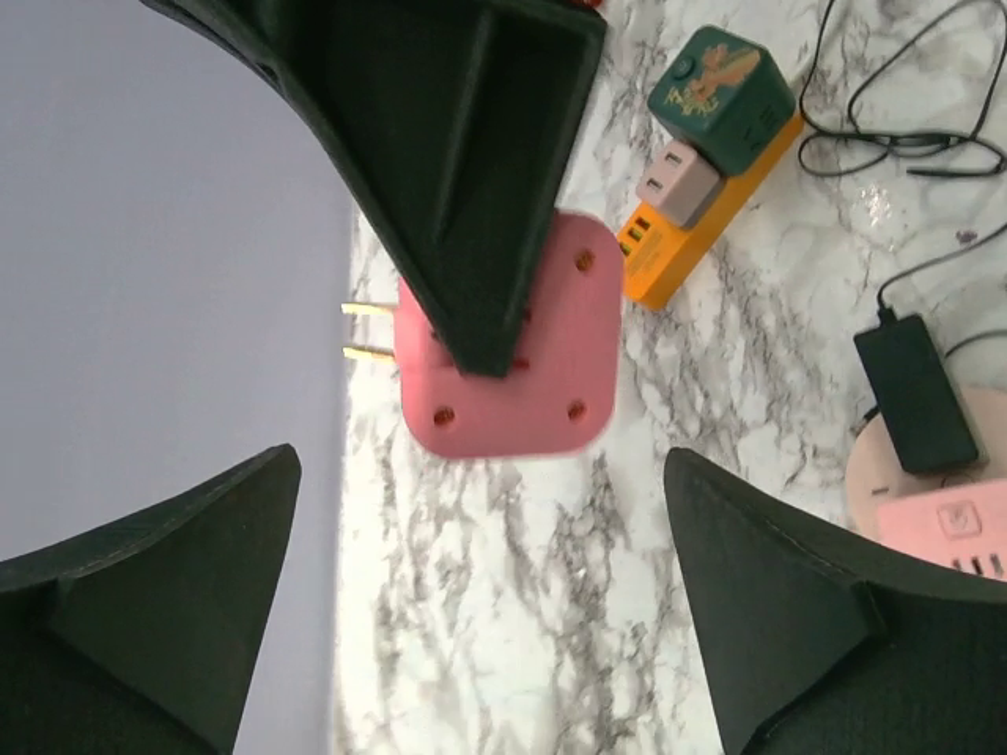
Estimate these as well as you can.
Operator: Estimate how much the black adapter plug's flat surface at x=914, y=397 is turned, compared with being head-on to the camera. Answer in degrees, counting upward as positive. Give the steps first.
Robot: Normal (right, down, forward): (-0.63, -0.15, -0.76)
Result: 7
